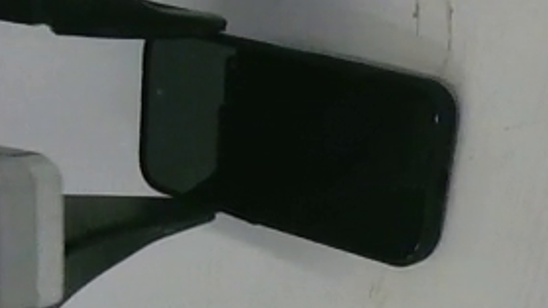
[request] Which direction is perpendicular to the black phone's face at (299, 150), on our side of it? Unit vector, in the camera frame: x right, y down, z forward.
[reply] x=-0.69, y=0.04, z=-0.72
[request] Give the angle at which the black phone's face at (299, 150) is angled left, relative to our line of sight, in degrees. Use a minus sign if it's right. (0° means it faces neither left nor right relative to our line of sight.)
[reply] 42
